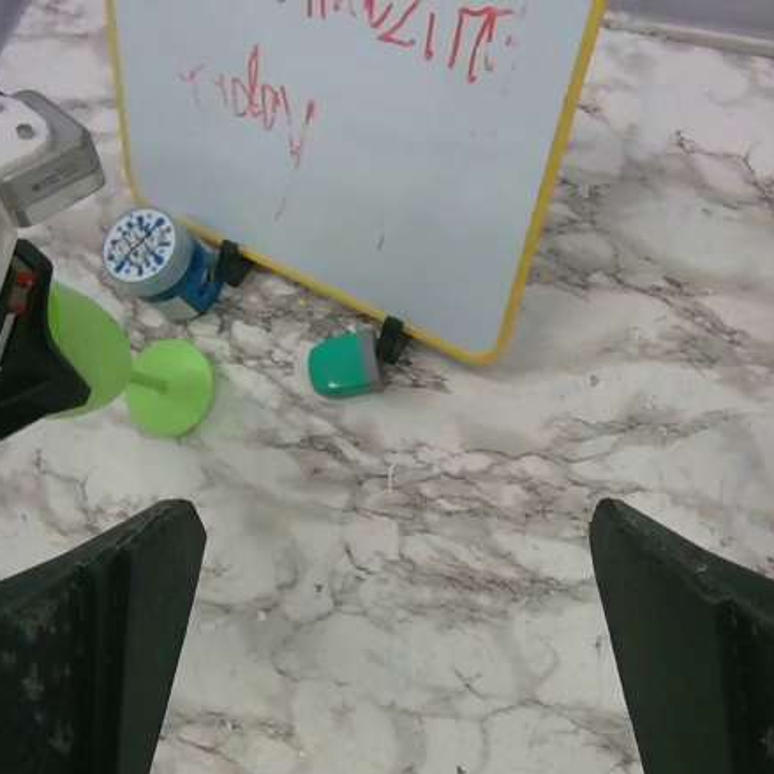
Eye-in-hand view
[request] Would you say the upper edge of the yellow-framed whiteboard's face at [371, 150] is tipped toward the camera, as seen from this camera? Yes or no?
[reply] Yes.
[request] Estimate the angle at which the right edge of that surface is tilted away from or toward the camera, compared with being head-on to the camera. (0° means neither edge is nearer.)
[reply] 35° toward.
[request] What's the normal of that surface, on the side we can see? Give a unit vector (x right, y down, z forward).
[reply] [-0.54, 0.46, -0.70]
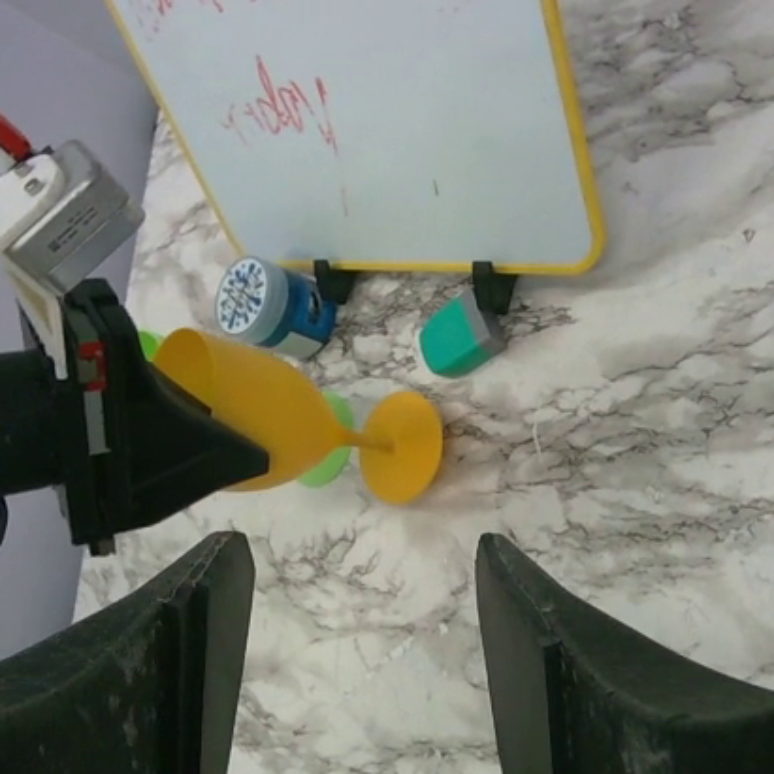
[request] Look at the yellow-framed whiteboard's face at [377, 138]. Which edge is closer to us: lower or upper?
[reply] Upper.
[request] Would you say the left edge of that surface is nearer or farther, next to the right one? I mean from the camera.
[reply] Farther.
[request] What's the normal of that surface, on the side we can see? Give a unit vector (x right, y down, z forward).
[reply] [-0.62, 0.59, -0.52]
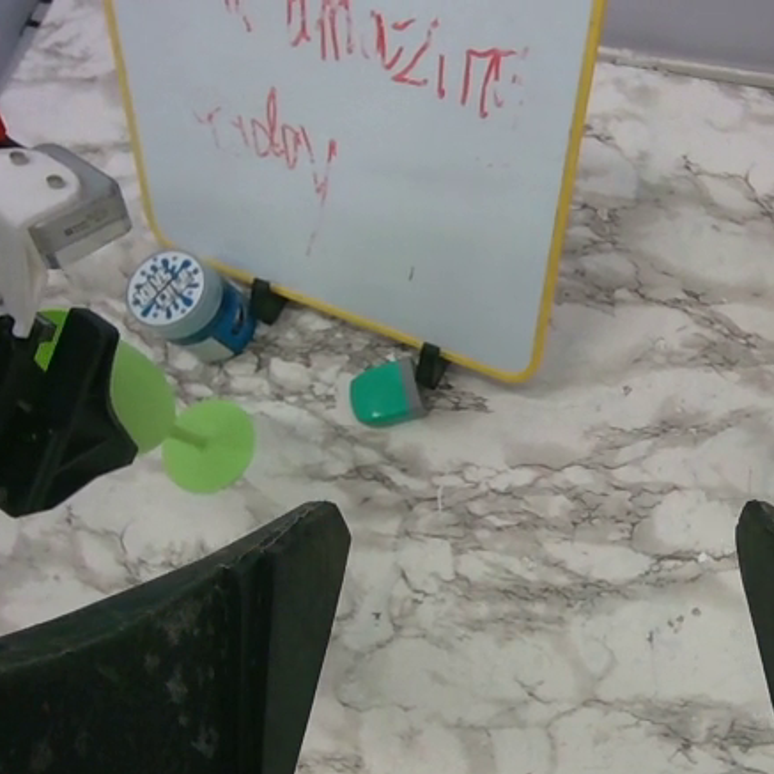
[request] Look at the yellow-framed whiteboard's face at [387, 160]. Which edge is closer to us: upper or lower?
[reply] Upper.
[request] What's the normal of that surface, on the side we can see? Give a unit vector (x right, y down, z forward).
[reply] [-0.56, 0.46, -0.68]
